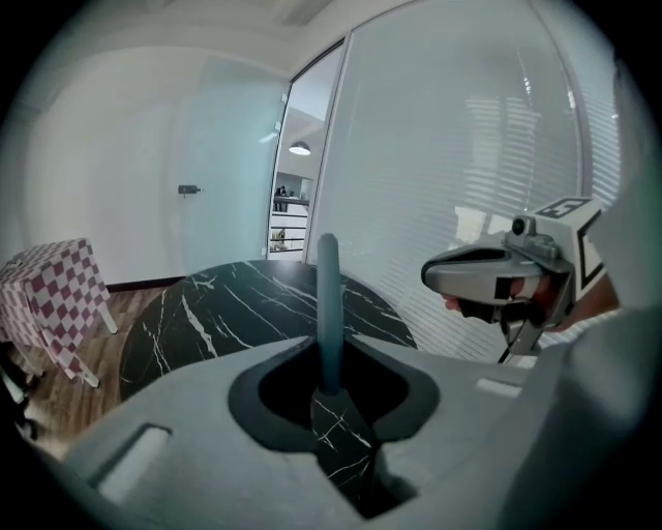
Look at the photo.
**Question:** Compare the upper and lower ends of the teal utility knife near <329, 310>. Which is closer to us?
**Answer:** Lower

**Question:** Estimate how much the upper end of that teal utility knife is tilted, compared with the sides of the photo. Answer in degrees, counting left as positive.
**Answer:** 2

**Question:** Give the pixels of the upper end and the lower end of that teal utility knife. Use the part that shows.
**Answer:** <326, 233> and <332, 394>

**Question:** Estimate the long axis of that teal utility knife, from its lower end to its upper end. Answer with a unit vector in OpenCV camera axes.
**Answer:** [-0.04, -0.92, 0.40]

